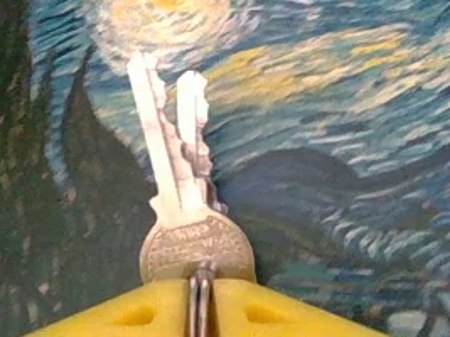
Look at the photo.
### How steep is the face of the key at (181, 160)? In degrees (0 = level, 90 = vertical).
7 degrees

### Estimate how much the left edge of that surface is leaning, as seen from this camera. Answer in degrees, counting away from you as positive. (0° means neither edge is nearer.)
7

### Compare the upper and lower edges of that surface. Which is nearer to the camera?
The lower edge

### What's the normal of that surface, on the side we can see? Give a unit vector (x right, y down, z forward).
x=-0.05, y=-0.32, z=-0.95

